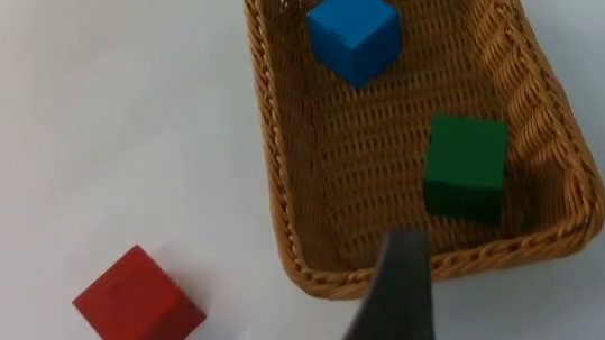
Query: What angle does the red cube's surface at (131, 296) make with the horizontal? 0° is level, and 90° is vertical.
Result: 0 deg
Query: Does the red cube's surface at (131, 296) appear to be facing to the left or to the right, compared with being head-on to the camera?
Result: to the left
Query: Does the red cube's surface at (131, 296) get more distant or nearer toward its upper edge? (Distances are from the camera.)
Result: more distant
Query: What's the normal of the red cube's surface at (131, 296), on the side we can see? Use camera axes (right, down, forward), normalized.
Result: x=-0.15, y=-0.46, z=-0.88
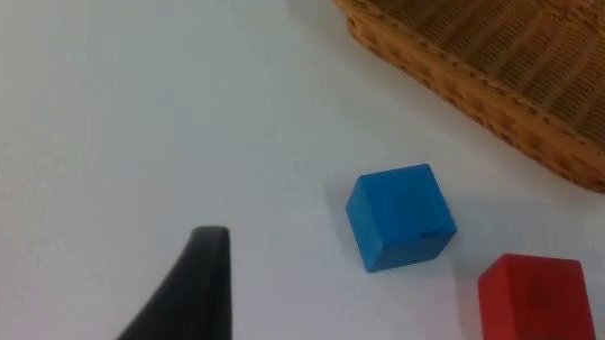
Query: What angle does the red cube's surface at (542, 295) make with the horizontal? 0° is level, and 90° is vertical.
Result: 1 deg
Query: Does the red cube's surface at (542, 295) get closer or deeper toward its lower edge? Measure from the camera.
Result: closer
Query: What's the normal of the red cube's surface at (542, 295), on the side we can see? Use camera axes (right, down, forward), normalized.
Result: x=0.13, y=-0.47, z=-0.87
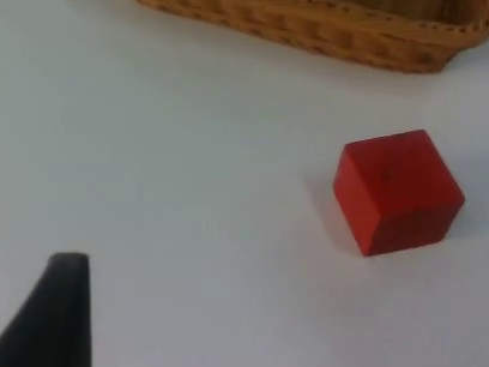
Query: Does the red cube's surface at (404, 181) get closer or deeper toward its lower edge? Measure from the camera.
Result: closer
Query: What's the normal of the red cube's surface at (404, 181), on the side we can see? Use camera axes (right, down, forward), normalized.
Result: x=0.06, y=-0.55, z=-0.83
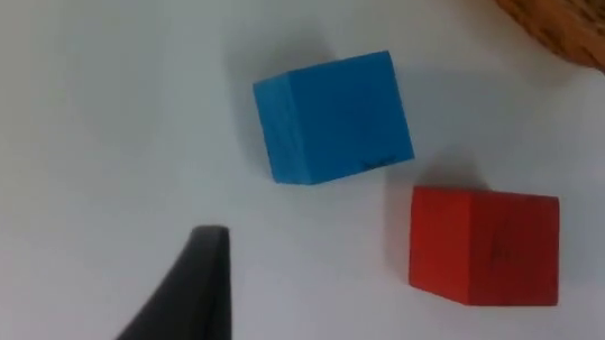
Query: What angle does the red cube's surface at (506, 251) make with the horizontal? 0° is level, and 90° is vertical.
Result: 1 deg
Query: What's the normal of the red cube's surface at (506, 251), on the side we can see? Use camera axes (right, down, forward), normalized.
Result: x=0.37, y=0.01, z=-0.93
